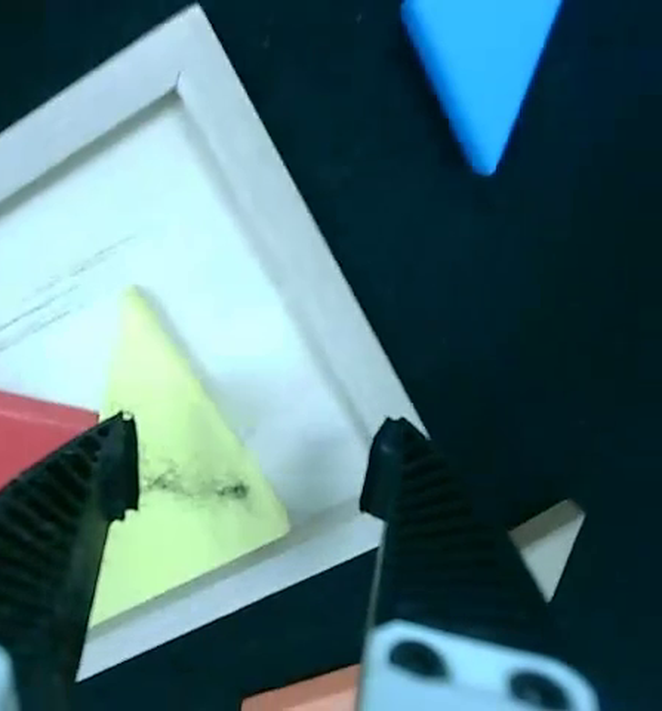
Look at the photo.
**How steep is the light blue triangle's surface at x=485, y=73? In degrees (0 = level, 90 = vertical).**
5°

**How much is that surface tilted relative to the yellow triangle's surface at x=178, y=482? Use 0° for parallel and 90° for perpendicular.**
5°

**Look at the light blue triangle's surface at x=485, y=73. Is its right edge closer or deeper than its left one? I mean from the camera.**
deeper

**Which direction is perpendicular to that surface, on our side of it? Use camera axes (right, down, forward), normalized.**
(0.30, 0.37, -0.88)

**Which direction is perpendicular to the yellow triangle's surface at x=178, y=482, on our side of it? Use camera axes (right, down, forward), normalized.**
(0.21, 0.40, -0.89)

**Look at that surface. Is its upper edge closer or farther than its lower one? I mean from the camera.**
closer

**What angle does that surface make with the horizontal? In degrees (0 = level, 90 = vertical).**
1°

